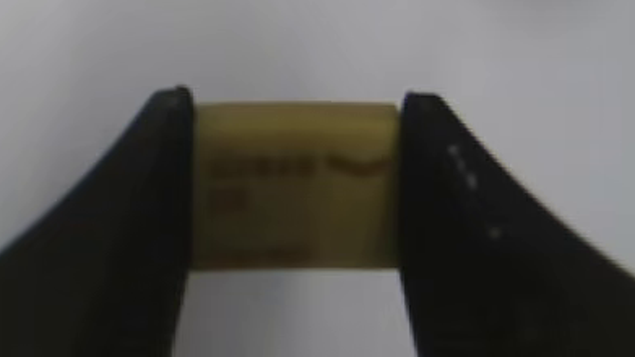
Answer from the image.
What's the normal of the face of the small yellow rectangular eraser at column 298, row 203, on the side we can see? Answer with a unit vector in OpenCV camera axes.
[0.06, 0.39, -0.92]

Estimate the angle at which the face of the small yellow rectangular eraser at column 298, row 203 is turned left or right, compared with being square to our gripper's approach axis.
1° right.

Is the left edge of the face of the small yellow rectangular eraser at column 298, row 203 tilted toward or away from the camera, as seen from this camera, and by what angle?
2° toward the camera.

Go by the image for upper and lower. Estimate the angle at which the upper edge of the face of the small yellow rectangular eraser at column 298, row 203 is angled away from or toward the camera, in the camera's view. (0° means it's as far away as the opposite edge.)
24° toward the camera.

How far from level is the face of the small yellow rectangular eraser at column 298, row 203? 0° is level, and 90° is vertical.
21°.

